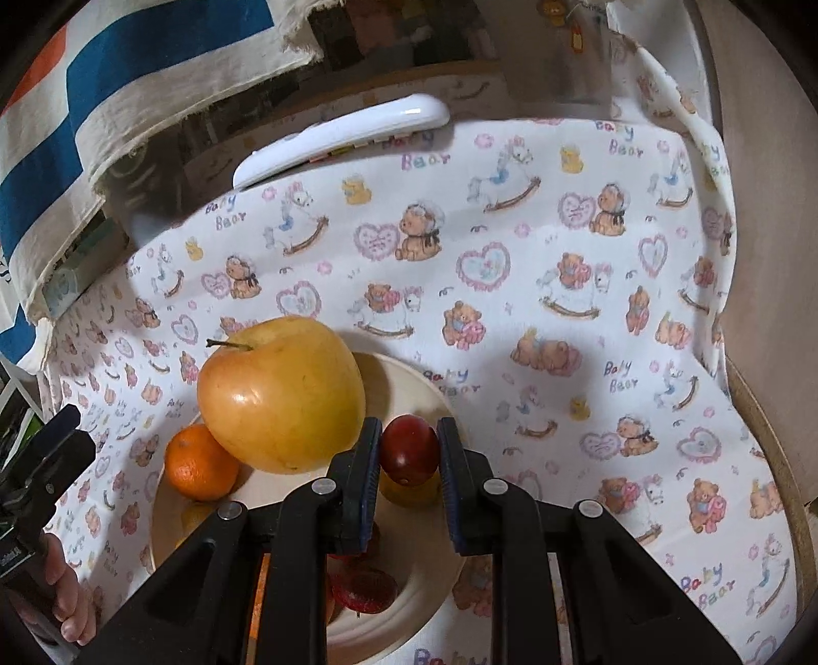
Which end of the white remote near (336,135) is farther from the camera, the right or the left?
left

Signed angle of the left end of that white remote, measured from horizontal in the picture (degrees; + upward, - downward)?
-18

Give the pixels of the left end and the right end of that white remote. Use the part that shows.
(230,179) and (448,109)

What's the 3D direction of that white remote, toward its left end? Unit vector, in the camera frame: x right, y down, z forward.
x=-0.96, y=0.06, z=0.28

